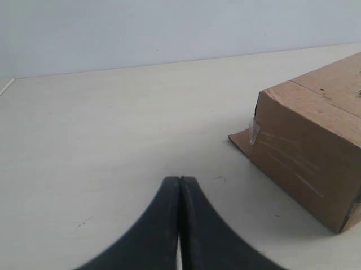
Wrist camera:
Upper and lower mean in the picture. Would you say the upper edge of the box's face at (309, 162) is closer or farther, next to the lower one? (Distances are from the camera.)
Closer
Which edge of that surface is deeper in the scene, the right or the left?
Left
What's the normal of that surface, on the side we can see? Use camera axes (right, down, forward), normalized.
[-0.88, 0.32, -0.35]
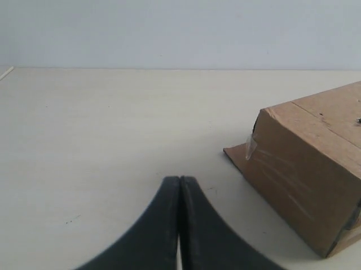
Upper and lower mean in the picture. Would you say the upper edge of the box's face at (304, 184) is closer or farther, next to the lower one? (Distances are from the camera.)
Closer
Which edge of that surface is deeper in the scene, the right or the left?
Left
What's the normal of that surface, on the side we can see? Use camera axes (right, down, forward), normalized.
[-0.90, 0.21, -0.39]
